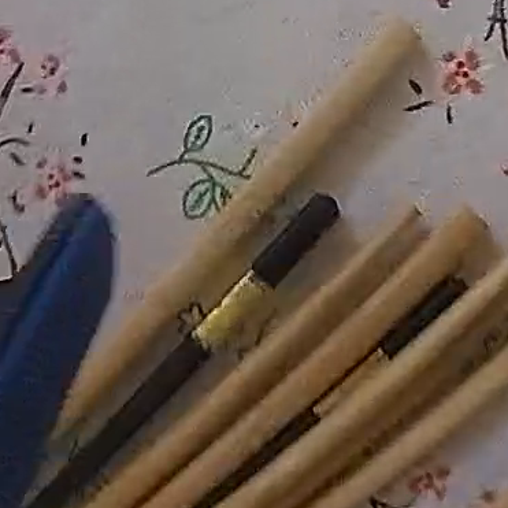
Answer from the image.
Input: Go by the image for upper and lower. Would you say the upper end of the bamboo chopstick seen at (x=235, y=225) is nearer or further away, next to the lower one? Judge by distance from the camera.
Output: nearer
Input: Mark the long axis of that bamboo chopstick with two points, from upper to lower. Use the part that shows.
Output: (x=410, y=23) and (x=59, y=421)
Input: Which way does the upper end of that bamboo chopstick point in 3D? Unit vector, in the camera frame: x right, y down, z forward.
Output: (0.65, -0.73, -0.21)
